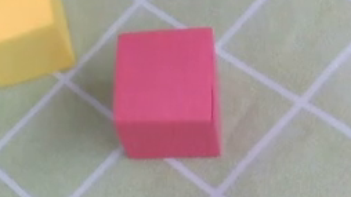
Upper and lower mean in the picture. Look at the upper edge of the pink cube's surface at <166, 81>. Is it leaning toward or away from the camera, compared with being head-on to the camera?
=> away
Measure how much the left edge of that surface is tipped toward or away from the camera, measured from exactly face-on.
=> away by 8°
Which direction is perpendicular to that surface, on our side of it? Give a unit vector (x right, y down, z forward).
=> (-0.11, -0.40, -0.91)
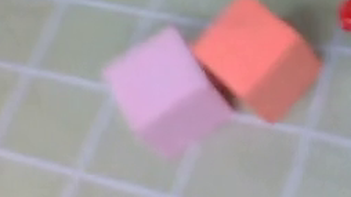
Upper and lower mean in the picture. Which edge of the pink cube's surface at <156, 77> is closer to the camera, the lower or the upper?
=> lower
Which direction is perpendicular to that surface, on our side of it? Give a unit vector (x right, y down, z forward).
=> (-0.31, -0.37, -0.87)
